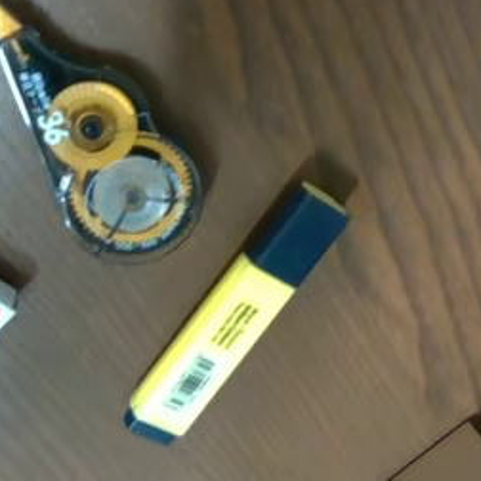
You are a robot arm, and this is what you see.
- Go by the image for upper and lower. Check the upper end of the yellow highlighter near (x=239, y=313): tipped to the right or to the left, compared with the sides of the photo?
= To the right.
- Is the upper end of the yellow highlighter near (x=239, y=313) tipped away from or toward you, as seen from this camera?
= Toward me.
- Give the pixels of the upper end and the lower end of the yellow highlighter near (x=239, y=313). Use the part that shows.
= (x=330, y=198) and (x=139, y=438)
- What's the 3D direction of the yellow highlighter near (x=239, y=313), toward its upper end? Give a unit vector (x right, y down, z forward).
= x=0.60, y=-0.76, z=-0.25
